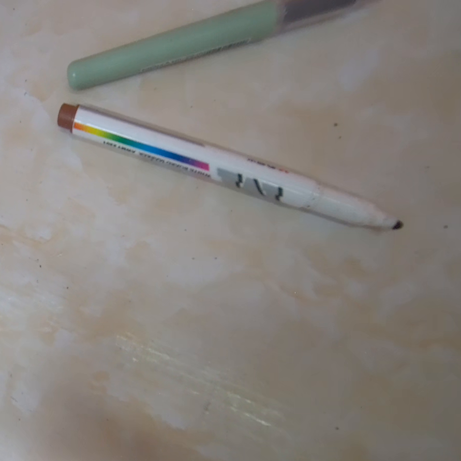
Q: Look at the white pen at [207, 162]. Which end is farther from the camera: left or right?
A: Right.
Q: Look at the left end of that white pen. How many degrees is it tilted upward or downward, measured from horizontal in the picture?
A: 18° up.
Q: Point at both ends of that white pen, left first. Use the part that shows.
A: [59, 113] and [401, 226]
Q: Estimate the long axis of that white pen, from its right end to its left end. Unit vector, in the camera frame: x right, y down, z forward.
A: x=-0.89, y=-0.37, z=-0.24
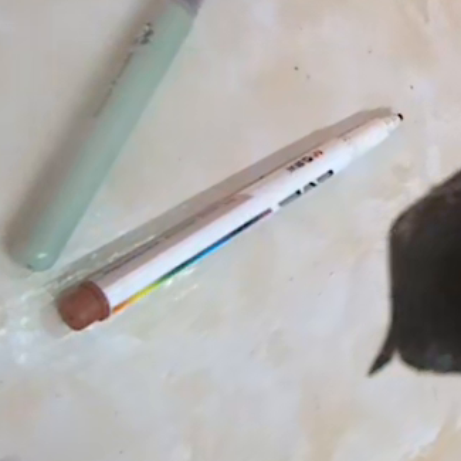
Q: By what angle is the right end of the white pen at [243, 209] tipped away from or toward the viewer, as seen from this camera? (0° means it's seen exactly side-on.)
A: 37° away.
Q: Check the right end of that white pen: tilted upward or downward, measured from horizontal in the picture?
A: Up.
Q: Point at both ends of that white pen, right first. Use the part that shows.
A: [402, 112] and [62, 319]
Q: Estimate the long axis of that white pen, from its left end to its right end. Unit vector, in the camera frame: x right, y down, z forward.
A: x=0.71, y=-0.43, z=0.56
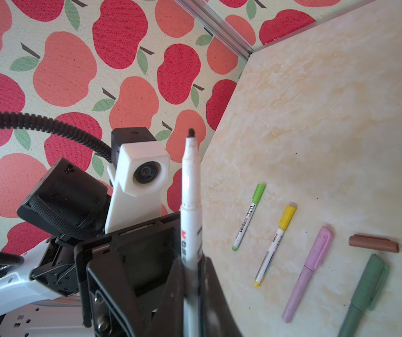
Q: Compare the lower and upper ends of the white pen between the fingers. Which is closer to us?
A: Upper.
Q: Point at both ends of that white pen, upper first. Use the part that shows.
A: [190, 128] and [192, 336]
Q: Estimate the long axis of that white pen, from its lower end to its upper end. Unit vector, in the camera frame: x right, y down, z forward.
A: x=0.00, y=-0.99, z=-0.11
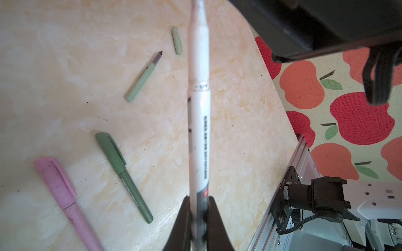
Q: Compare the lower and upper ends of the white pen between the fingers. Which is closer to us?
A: Upper.
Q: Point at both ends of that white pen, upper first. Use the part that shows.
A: [198, 0] and [199, 250]
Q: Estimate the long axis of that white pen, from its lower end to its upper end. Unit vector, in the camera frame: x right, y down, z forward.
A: x=0.00, y=-0.95, z=-0.31
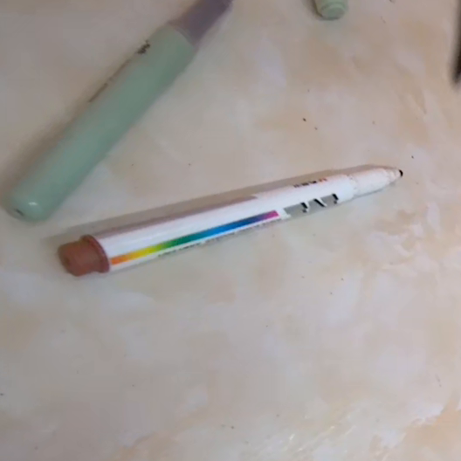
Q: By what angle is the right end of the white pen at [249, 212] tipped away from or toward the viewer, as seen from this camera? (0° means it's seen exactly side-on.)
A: 35° away.
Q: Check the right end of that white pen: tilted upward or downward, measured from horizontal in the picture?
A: Up.
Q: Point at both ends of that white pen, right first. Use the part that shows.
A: [400, 169] and [63, 265]
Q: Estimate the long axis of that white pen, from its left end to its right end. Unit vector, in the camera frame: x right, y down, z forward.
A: x=0.80, y=-0.31, z=0.52
